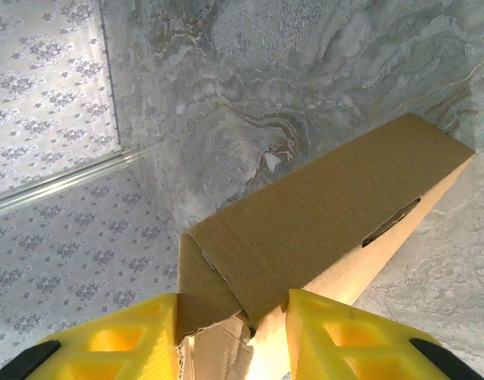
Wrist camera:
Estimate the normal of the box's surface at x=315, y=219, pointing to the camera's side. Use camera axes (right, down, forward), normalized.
x=0.12, y=-0.65, z=-0.75
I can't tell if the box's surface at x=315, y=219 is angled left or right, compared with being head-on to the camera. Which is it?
right
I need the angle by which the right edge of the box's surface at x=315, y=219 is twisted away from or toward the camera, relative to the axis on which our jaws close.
away from the camera by 7°
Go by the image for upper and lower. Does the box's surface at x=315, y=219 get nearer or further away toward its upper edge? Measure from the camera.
further away
